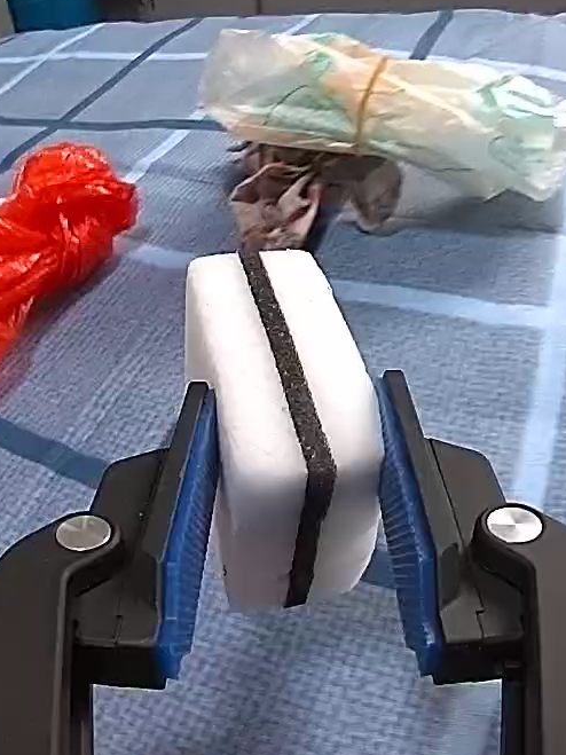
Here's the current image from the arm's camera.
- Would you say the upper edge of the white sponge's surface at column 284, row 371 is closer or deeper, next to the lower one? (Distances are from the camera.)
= deeper
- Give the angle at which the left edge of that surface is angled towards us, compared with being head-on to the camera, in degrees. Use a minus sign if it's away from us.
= 3
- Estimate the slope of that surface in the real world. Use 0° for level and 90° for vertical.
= 10 degrees
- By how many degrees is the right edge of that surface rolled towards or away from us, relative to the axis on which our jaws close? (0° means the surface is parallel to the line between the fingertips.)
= away from us by 2 degrees
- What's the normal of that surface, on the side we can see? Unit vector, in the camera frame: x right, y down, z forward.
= [0.03, -0.68, -0.73]
